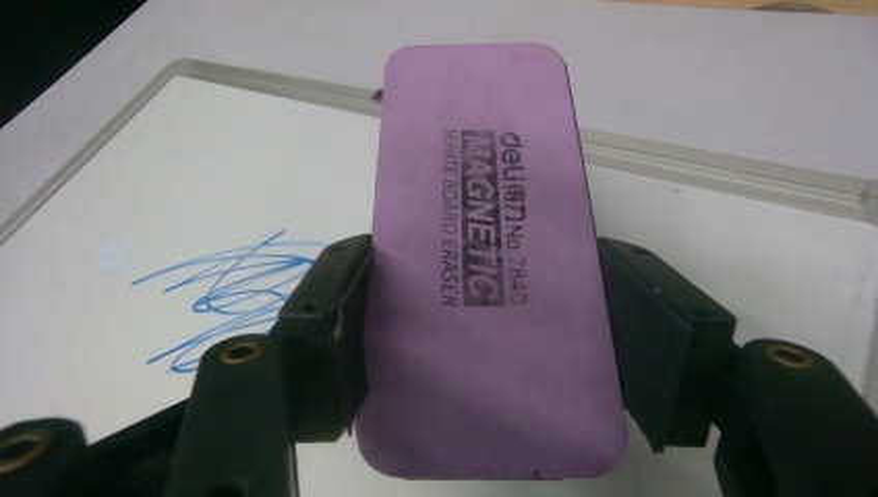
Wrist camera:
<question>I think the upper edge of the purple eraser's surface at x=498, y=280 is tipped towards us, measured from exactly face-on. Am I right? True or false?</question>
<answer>False</answer>
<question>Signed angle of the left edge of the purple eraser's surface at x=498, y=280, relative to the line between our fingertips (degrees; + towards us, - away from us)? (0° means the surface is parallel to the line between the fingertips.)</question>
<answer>-4</answer>
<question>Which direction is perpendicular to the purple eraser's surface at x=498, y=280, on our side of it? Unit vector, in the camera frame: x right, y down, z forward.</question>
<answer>[-0.05, -0.35, -0.93]</answer>
